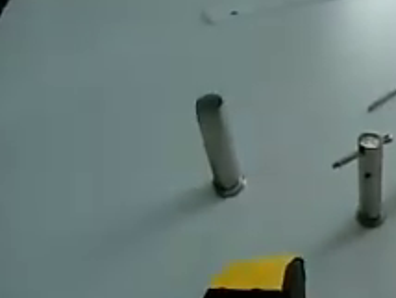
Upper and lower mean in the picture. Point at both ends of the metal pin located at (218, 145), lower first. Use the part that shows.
(233, 195) and (206, 95)
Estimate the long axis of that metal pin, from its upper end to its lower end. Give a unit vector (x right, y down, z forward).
(0.25, 0.76, 0.60)
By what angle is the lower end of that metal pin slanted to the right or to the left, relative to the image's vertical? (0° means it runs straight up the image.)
right by 15 deg
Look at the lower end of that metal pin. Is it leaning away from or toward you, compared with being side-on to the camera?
away
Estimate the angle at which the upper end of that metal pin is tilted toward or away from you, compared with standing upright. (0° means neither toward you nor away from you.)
0 deg
